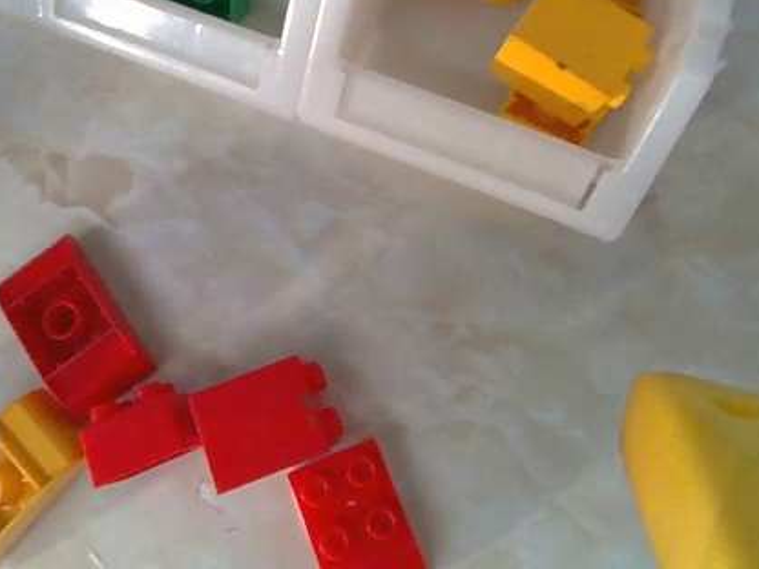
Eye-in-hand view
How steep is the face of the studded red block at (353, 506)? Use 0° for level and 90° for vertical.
5°.

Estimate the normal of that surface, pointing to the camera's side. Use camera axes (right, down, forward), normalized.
x=0.05, y=-0.08, z=-1.00

